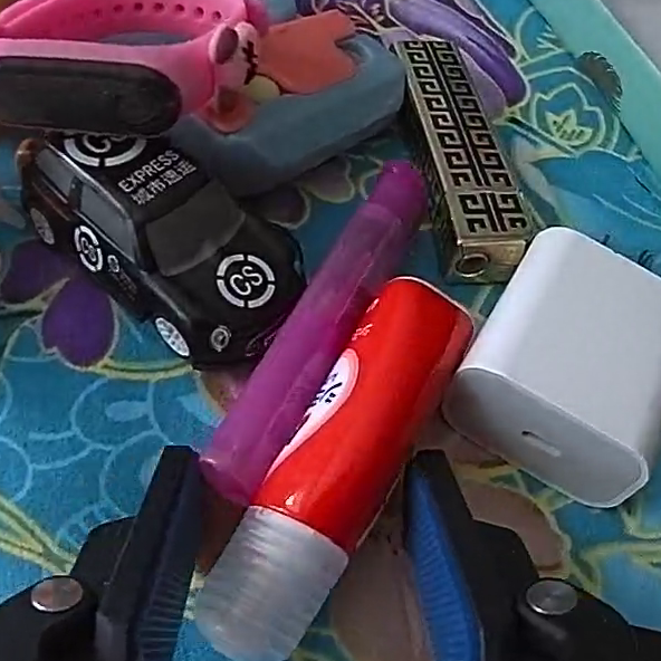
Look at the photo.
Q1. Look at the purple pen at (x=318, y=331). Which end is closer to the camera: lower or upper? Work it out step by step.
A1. Ends: lower (x=217, y=493); upper (x=417, y=169)
Axis, upper to lower (right, down, forward): (-0.43, 0.71, -0.55)
Result: The lower end

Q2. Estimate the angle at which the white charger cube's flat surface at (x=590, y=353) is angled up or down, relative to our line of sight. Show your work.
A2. Normal (right, down, forward): (0.06, -0.48, -0.87)
Result: Up by 29 deg

